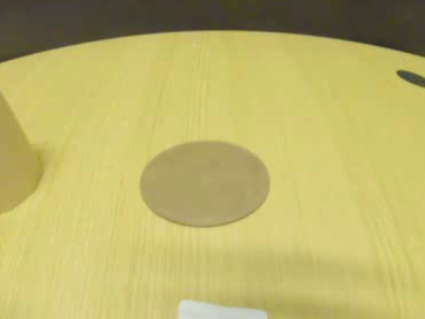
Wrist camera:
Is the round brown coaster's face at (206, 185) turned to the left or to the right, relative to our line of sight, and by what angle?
2 deg to the left.

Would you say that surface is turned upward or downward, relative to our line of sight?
Upward.

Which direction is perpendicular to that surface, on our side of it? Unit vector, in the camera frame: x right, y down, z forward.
[-0.02, -0.74, -0.67]

